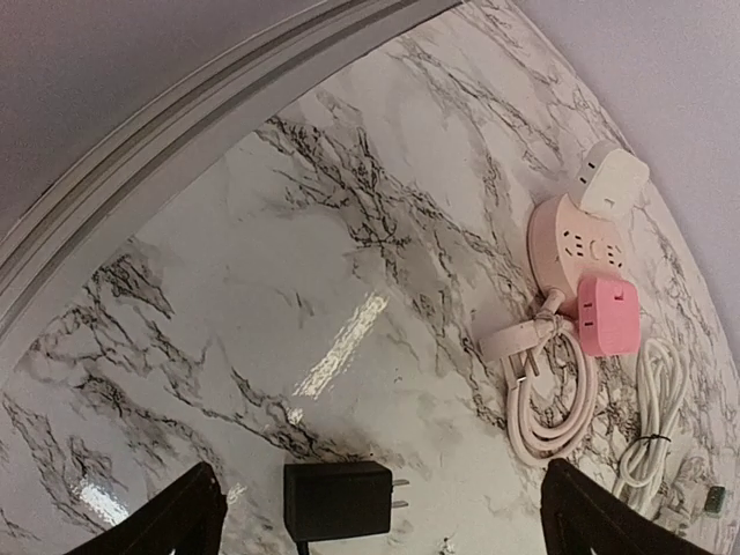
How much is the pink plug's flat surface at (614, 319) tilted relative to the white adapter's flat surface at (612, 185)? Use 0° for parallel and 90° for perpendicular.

52 deg

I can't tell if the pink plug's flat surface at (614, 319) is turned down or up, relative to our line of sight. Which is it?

up

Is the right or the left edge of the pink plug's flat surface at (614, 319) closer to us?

the left edge

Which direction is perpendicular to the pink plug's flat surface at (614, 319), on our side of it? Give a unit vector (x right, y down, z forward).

x=0.39, y=-0.16, z=-0.91

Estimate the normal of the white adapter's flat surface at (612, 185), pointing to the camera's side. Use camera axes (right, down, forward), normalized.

x=0.21, y=0.67, z=-0.72

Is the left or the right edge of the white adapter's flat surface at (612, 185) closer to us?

the left edge

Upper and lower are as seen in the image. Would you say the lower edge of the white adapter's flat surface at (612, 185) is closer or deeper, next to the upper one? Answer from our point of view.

deeper

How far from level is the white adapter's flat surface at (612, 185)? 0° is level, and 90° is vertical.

53 deg

